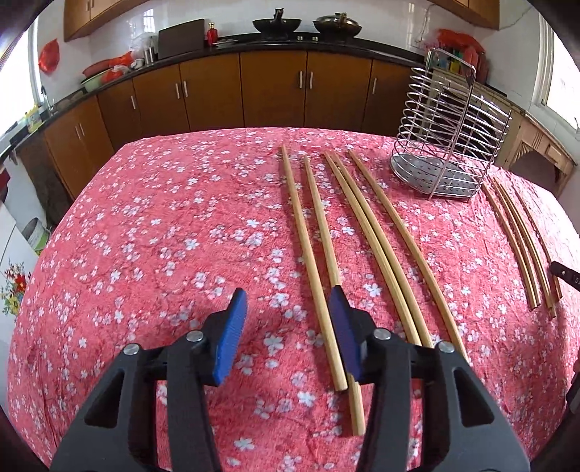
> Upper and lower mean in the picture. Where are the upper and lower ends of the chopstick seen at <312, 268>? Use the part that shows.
<280, 145> and <340, 391>
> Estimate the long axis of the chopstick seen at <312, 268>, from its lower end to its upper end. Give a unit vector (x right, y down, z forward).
x=-0.15, y=-0.75, z=0.64
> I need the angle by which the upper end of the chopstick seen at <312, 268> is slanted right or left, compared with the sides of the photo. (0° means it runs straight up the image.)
14° left
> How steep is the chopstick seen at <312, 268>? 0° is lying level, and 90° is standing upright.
1°
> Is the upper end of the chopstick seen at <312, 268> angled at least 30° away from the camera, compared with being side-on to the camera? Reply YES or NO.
YES
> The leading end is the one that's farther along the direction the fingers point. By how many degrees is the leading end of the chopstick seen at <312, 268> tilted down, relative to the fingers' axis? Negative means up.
-34
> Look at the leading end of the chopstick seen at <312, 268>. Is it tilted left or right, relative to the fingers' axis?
left
